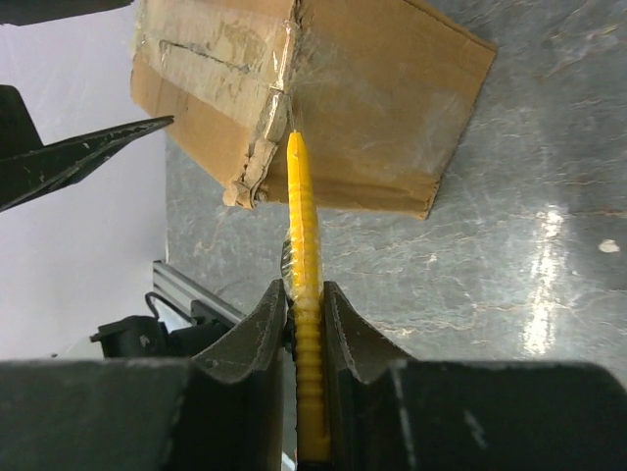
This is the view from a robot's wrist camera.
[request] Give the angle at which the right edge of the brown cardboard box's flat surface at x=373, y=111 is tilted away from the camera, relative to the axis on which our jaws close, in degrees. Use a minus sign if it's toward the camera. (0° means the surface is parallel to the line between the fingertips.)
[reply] 33
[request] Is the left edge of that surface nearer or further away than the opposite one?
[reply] nearer
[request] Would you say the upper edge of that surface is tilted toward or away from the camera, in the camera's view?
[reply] toward the camera
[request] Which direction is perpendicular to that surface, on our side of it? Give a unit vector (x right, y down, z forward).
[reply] [0.55, 0.50, -0.67]
